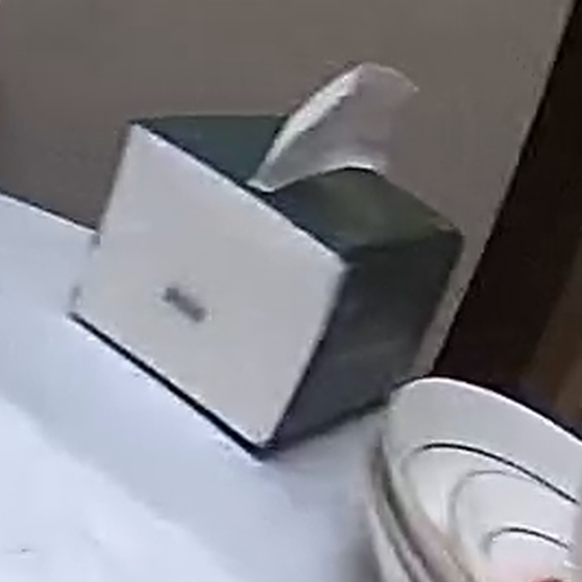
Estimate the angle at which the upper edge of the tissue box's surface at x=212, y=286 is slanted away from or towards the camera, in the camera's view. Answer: Towards by 8 degrees
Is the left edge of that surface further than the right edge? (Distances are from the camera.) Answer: Yes
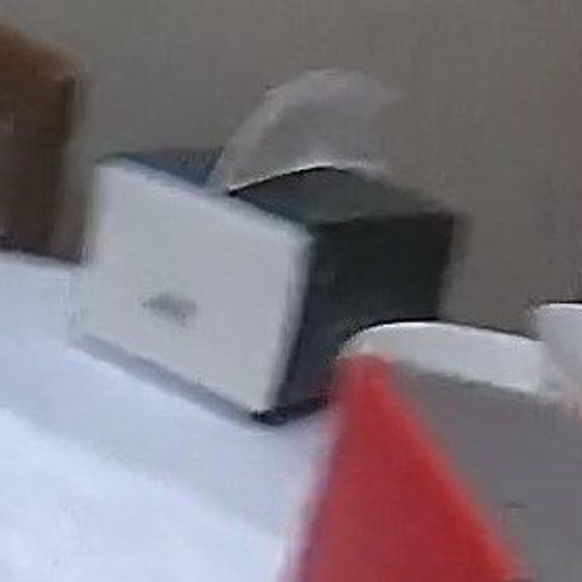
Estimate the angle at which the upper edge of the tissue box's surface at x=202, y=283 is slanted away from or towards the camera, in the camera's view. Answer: Towards by 8 degrees
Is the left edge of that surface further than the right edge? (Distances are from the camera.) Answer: Yes
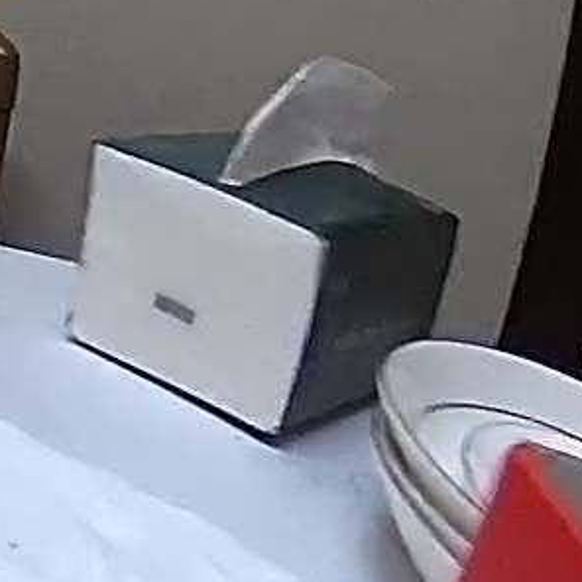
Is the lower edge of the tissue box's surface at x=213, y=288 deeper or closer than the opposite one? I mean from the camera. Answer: Deeper
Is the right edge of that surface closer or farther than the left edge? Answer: Closer
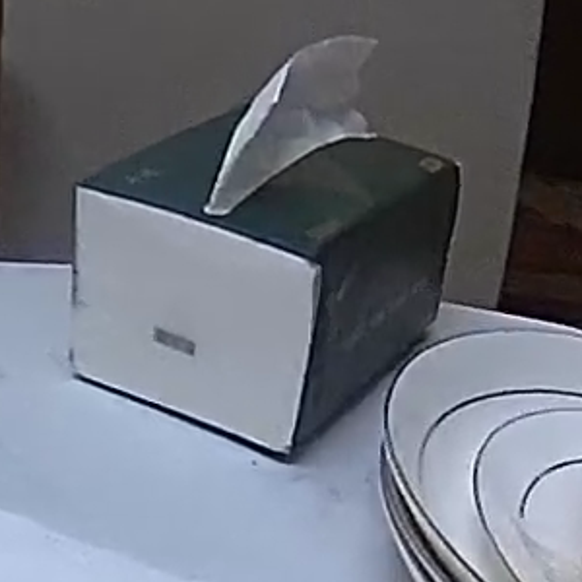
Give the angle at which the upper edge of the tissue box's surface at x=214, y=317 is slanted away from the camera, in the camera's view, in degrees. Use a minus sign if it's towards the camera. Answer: -22
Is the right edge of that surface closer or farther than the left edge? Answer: Closer
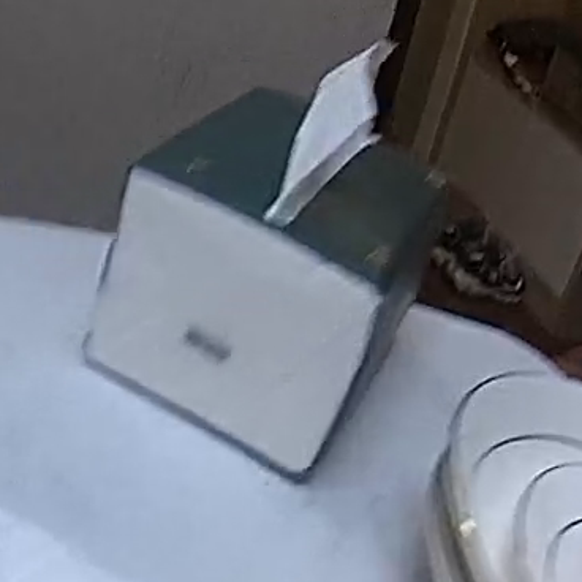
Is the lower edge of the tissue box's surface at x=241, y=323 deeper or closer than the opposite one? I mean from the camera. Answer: Deeper
